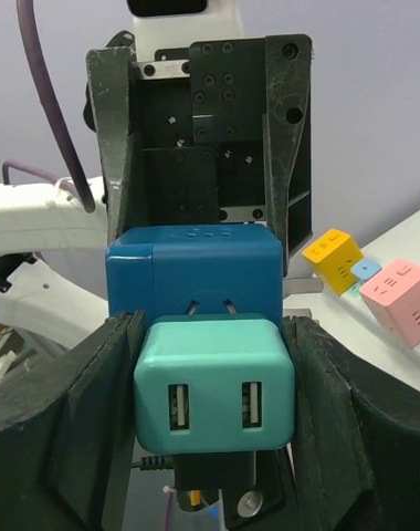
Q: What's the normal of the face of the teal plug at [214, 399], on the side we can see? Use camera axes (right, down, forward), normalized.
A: [0.00, 0.12, -0.99]
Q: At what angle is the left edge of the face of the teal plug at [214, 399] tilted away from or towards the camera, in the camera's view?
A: towards by 1°
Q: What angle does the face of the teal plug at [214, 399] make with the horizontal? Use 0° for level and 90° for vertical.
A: 76°
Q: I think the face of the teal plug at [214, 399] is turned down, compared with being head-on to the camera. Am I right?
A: yes
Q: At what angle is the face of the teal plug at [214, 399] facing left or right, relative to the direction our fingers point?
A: right by 2°
